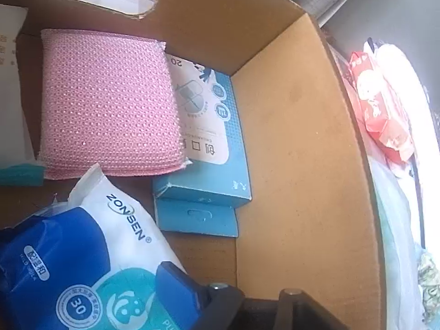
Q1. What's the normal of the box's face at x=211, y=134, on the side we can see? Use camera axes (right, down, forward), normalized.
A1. x=0.62, y=-0.34, z=-0.71

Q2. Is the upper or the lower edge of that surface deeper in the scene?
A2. Upper.

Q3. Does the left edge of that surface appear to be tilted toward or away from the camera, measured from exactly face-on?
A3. Toward.

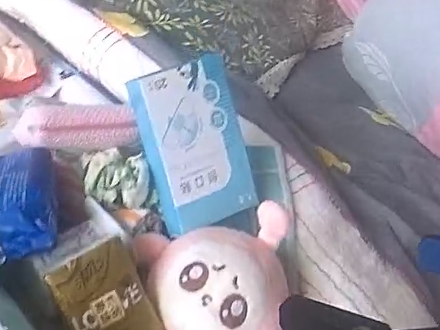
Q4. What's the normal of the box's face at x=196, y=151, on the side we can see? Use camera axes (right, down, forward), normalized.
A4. x=0.59, y=0.05, z=-0.81

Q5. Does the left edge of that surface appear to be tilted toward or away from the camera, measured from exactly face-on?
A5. Toward.

